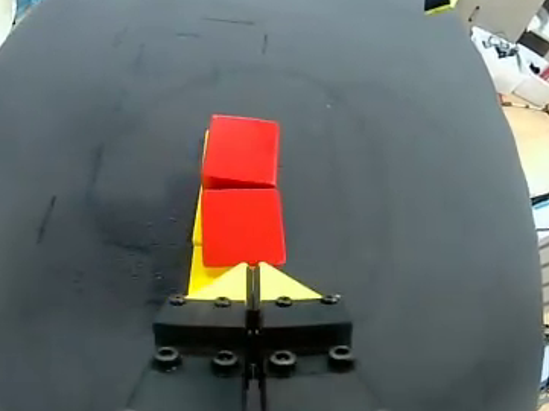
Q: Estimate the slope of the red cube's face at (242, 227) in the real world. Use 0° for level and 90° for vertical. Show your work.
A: Normal (right, down, forward): x=0.04, y=-0.32, z=-0.95
Up: x=0.16, y=-0.35, z=-0.92
Result: 7°
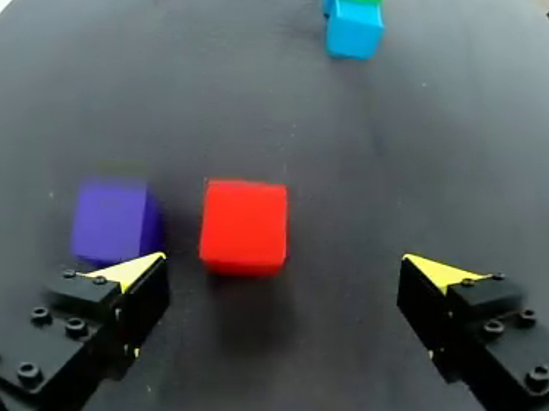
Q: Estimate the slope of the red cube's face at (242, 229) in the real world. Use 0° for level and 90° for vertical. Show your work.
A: Normal (right, down, forward): x=0.12, y=-0.36, z=-0.92
Up: x=0.10, y=-0.34, z=-0.93
Result: 2°
